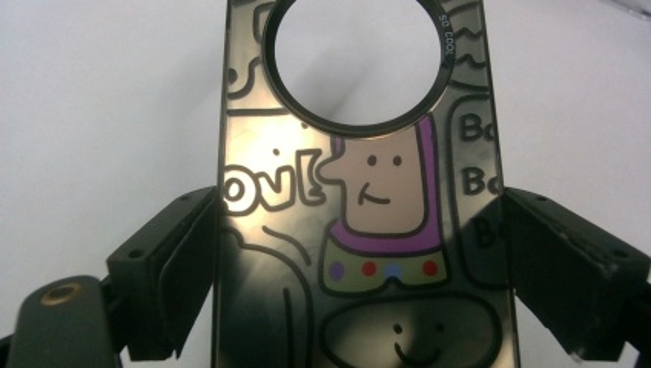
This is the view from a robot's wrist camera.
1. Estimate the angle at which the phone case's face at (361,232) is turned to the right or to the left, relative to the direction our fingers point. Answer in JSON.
{"direction": "left", "degrees": 1}
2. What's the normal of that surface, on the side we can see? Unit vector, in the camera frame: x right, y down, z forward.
x=-0.01, y=-0.16, z=-0.99
